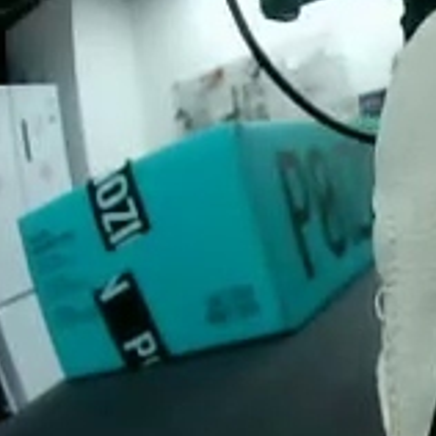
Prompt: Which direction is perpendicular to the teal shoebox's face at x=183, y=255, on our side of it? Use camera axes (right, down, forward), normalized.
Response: [-0.50, 0.21, -0.84]

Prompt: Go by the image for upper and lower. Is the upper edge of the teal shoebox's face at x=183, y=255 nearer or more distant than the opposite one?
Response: Nearer

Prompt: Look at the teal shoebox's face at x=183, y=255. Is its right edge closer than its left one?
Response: Yep

